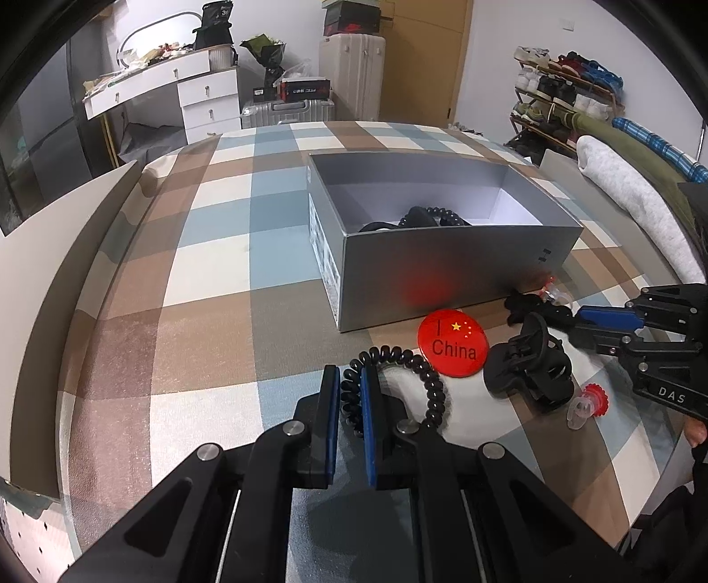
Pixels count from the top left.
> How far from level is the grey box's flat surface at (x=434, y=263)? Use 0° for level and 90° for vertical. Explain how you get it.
Normal (right, down, forward): (0.28, 0.72, -0.64)
Up: (0.08, -0.67, -0.74)
Result: 89°
